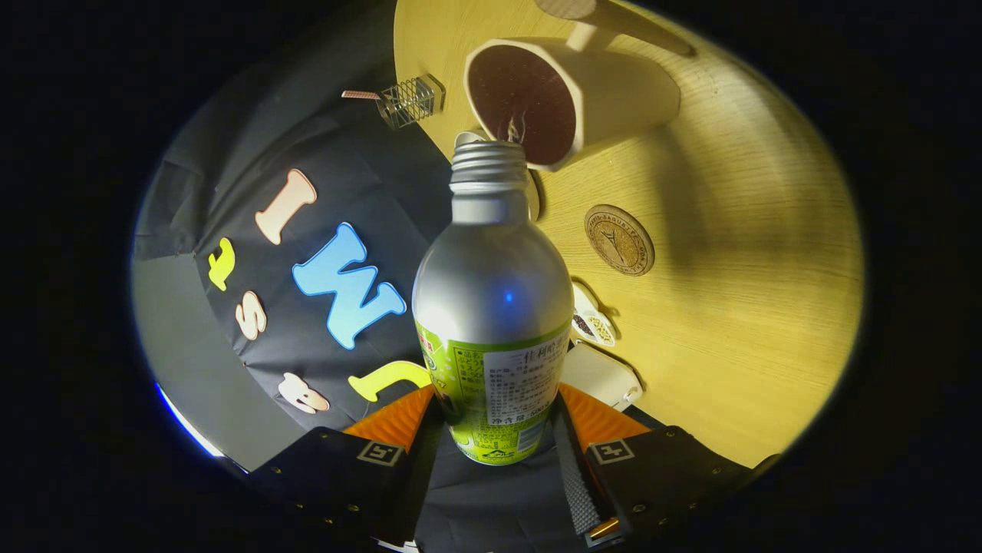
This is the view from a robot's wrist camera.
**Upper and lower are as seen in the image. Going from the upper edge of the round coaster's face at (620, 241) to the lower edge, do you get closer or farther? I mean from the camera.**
Farther

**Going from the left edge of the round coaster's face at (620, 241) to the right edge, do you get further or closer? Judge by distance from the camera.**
Closer

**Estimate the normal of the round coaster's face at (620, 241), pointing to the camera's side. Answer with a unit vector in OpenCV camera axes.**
x=-0.81, y=0.57, z=-0.17

